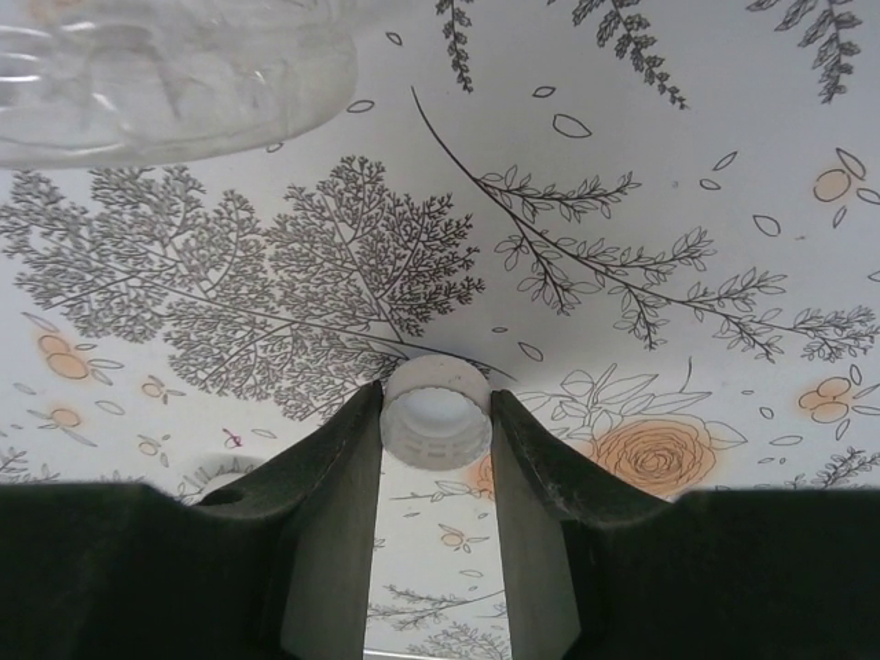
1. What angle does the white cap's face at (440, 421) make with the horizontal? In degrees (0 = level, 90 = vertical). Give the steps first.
Normal (right, down, forward): x=0.01, y=0.17, z=-0.98
Up: x=-0.06, y=0.59, z=-0.81
Result: 26 degrees
